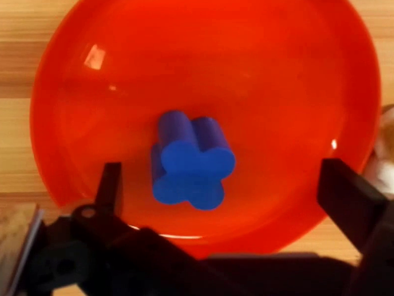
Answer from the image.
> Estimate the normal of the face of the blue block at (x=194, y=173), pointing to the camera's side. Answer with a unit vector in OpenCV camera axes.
[0.15, 0.47, -0.87]
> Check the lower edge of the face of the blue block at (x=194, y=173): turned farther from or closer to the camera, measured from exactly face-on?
Farther from the camera.
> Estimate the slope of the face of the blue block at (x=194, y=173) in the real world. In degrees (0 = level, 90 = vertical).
4°.
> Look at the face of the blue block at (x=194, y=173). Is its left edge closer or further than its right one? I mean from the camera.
Closer.
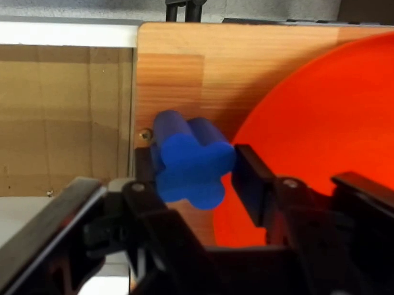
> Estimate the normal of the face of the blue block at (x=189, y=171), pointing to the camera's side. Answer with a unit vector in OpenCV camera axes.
[0.19, 0.33, -0.92]
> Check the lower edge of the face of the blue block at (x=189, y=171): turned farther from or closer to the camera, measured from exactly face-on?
Farther from the camera.
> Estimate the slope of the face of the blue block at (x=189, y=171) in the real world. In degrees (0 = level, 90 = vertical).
5°.
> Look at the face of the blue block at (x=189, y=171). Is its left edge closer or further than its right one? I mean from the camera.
Closer.
